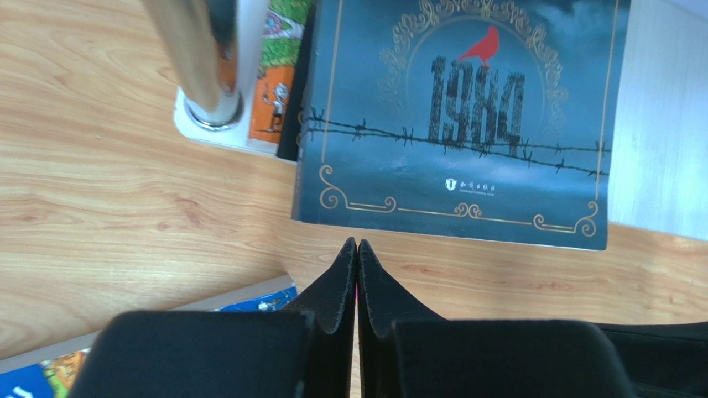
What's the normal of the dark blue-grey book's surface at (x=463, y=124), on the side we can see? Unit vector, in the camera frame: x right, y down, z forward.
[0.18, -0.03, -0.98]

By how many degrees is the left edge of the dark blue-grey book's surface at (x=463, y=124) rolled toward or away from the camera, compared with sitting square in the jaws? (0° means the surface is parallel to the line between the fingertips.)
Toward by 11 deg.

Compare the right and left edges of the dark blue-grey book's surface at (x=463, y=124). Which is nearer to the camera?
Left.

